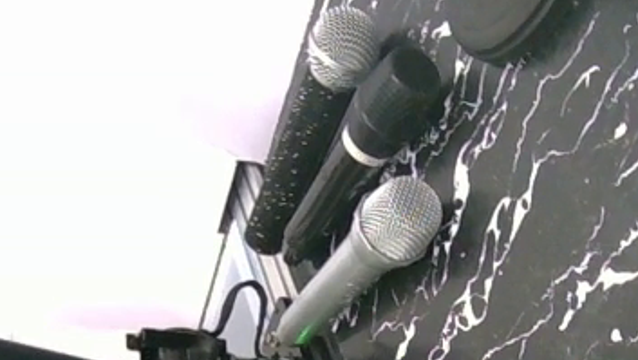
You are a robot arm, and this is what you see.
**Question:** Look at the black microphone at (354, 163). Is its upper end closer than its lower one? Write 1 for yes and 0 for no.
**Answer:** 1

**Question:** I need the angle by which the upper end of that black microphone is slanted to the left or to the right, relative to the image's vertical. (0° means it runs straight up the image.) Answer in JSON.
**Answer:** {"direction": "right", "degrees": 33}

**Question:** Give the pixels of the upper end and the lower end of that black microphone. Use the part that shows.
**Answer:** (426, 54) and (288, 263)

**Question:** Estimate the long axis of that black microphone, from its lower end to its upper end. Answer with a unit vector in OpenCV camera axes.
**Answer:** x=0.33, y=-0.51, z=-0.79

